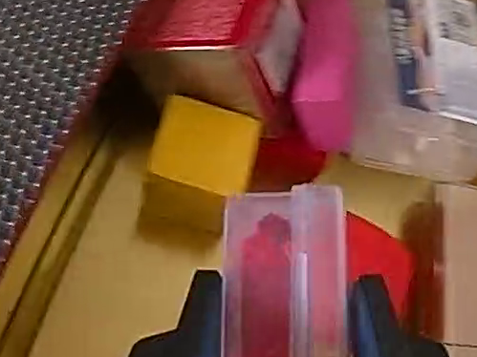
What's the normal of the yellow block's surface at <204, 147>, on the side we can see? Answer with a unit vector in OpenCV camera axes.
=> x=0.17, y=-0.34, z=-0.93
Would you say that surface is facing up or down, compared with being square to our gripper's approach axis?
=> Up
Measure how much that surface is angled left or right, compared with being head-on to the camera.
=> Right by 8 deg
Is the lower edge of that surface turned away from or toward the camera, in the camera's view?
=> Toward the camera
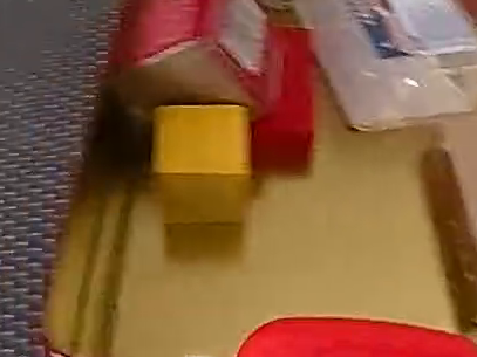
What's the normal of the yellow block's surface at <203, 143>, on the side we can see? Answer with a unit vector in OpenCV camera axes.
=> x=0.02, y=-0.51, z=-0.86
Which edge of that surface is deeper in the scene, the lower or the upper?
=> The upper edge
